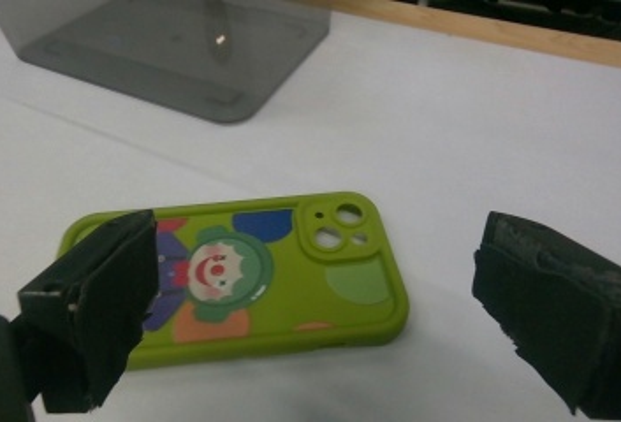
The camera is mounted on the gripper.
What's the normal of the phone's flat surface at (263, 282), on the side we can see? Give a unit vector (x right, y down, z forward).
x=0.04, y=-0.63, z=-0.78
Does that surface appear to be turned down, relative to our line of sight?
No.
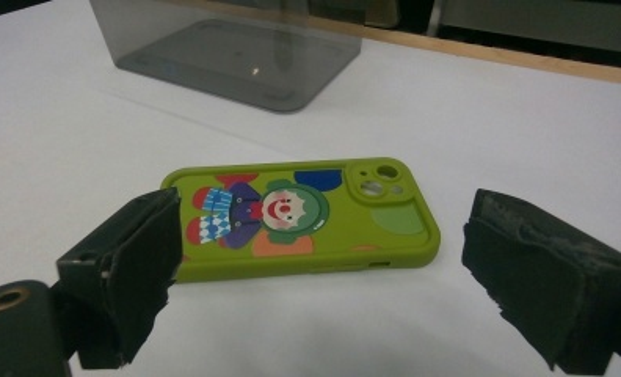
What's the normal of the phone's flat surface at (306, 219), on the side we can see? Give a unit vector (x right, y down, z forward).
x=0.02, y=-0.72, z=-0.70
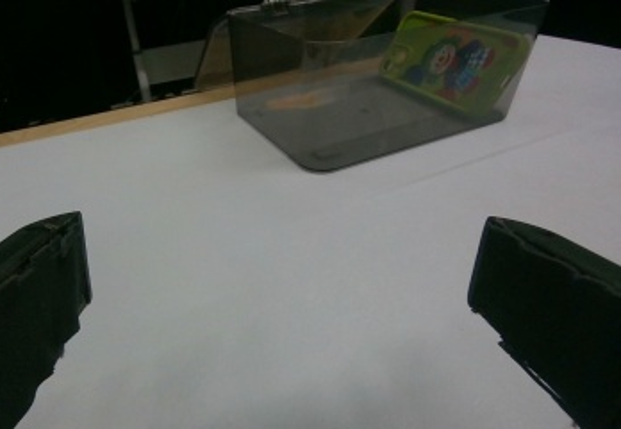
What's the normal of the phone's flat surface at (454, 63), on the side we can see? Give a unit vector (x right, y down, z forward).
x=0.53, y=0.52, z=-0.67
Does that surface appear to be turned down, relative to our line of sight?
Yes.
